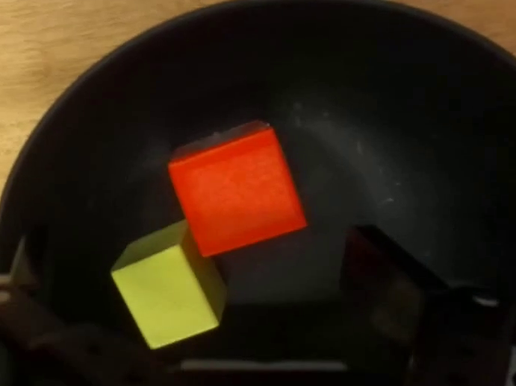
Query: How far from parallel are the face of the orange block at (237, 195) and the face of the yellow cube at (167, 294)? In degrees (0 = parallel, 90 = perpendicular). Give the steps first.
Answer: Normal (right, down, forward): (0.12, 0.27, -0.96)
Other normal: (0.07, 0.28, -0.96)
Result: 3 deg.
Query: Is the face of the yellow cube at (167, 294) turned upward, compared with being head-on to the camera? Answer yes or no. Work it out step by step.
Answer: Normal (right, down, forward): (0.07, 0.28, -0.96)
Result: No.
